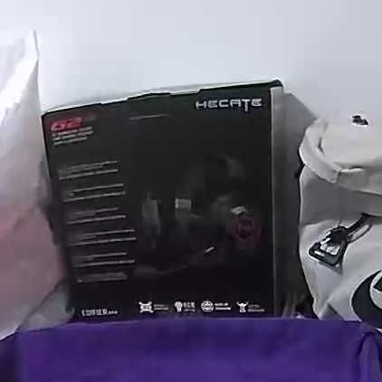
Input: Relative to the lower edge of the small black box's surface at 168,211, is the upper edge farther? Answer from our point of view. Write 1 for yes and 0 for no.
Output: 0
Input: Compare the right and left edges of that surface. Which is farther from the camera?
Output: the left edge
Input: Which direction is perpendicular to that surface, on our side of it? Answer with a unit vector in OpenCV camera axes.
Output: x=-0.24, y=0.21, z=-0.95
